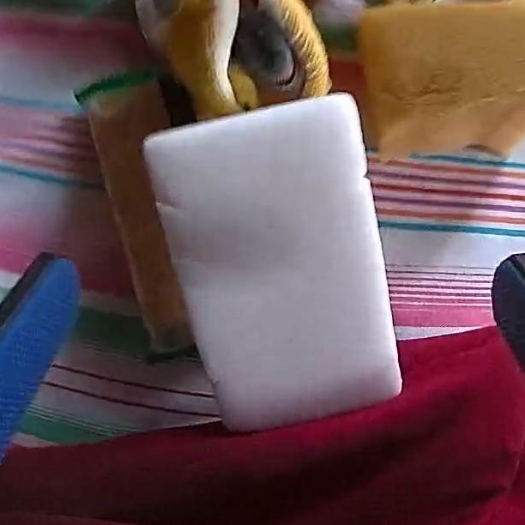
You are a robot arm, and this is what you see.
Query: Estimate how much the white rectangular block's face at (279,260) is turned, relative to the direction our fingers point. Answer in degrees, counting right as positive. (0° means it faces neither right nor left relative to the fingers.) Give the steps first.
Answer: Normal (right, down, forward): x=-0.02, y=0.31, z=-0.95
Fingers: x=0.04, y=-0.53, z=0.85
Result: 1
